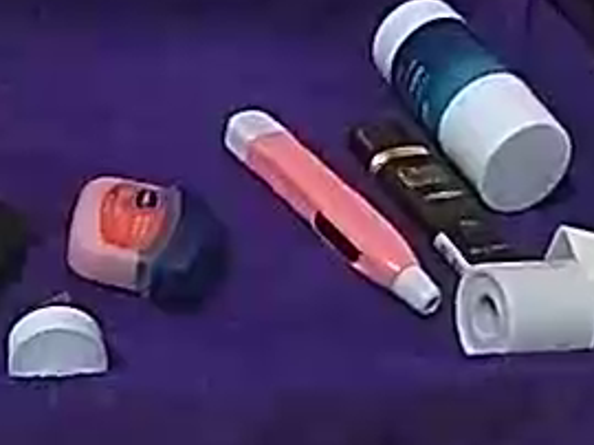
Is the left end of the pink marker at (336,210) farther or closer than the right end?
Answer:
Farther.
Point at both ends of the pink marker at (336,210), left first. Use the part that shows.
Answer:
(231,117) and (439,307)
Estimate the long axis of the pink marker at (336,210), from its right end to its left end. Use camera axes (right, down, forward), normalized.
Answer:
(-0.65, -0.60, 0.47)
